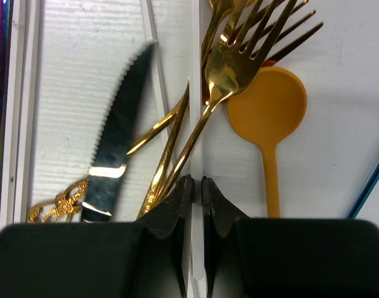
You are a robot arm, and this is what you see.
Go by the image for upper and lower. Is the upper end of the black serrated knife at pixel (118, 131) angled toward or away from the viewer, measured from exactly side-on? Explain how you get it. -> Ends: upper (145, 40); lower (93, 223)
Axis, lower to upper (right, down, forward): [0.34, -0.90, -0.28]
Result: toward the viewer
